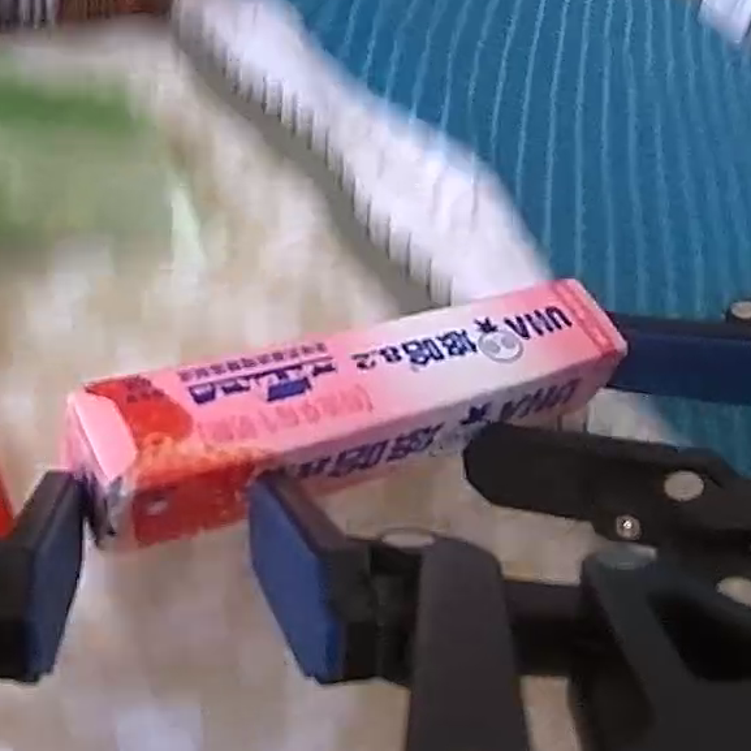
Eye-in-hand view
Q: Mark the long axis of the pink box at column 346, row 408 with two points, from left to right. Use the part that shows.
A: column 69, row 480 and column 620, row 327
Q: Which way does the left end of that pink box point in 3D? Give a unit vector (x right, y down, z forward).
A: (-0.77, 0.20, -0.60)
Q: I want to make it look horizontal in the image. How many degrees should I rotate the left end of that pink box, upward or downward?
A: Turn it upward by 15°
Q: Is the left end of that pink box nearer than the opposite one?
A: Yes
